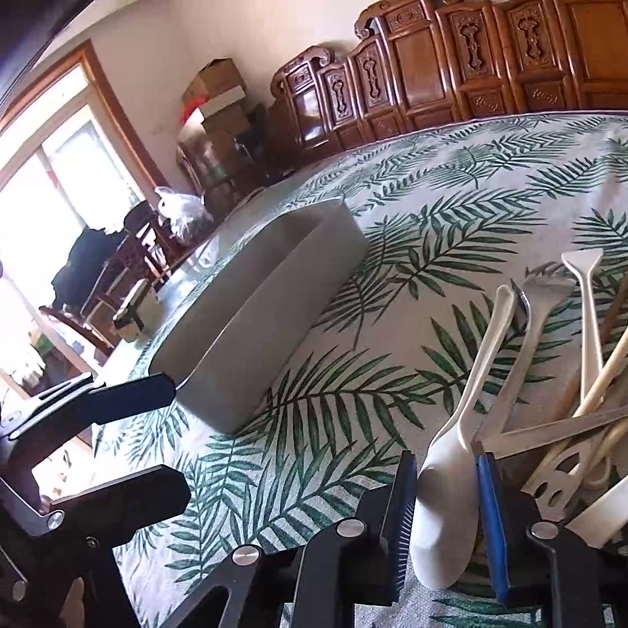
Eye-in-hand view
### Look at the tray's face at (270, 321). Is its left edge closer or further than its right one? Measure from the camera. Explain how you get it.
Normal (right, down, forward): (0.64, 0.06, -0.77)
Result: Closer

